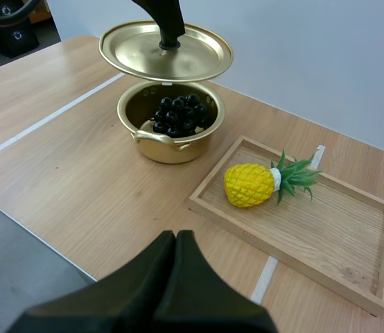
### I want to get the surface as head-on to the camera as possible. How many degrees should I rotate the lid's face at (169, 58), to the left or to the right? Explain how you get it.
Normal (right, down, forward): [0.10, -0.61, -0.78]
Result: turn it 7° to the left

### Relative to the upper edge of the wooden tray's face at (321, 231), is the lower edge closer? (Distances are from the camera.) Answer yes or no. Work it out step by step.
Normal (right, down, forward): [0.03, -0.66, -0.75]
Result: yes

